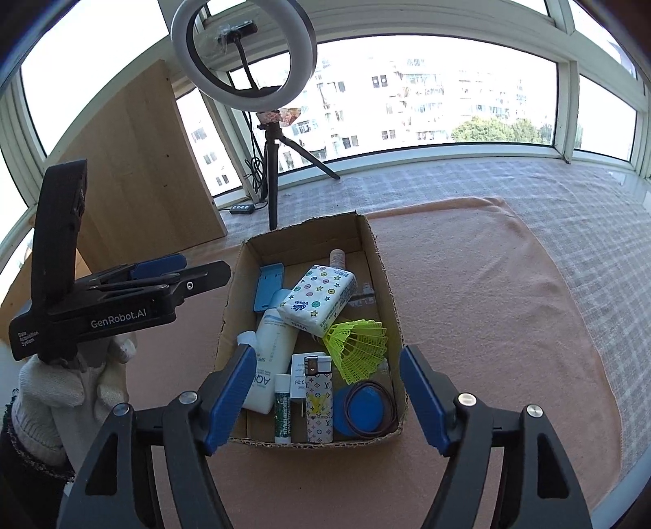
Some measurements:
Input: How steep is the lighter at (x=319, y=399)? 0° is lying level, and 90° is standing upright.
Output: 30 degrees
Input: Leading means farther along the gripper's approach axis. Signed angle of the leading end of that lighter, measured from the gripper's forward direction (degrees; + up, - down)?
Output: 65
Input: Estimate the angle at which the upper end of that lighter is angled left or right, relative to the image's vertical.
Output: Left by 1 degree
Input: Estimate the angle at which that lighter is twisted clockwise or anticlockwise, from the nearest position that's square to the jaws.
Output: Anticlockwise by 1 degree
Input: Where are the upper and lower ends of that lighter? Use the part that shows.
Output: (x=318, y=355) and (x=320, y=442)
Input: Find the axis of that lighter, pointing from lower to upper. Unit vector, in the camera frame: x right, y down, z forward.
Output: (-0.01, -0.97, 0.24)
